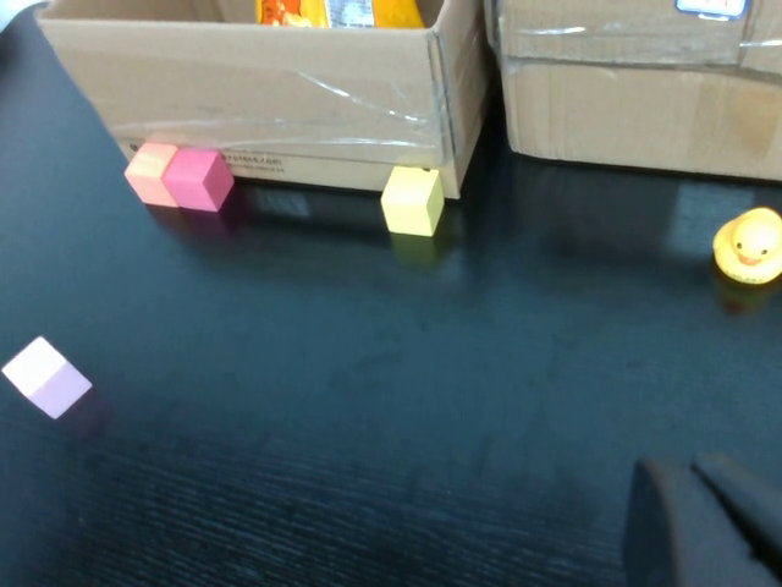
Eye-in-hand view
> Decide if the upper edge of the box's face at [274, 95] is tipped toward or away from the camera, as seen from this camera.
Toward the camera
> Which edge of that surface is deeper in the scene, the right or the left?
The left edge
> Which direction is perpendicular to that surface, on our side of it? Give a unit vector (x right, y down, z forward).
(-0.21, 0.84, -0.51)
